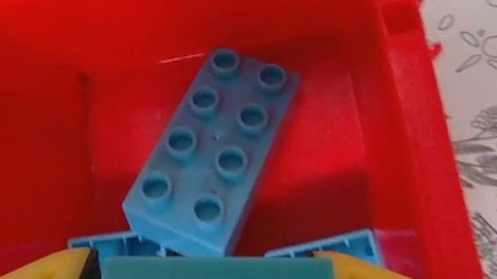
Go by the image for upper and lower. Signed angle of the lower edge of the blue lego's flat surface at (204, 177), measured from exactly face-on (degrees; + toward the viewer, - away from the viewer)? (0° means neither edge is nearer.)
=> 22
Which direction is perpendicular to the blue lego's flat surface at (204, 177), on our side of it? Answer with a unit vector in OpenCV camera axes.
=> (0.05, -0.43, -0.90)
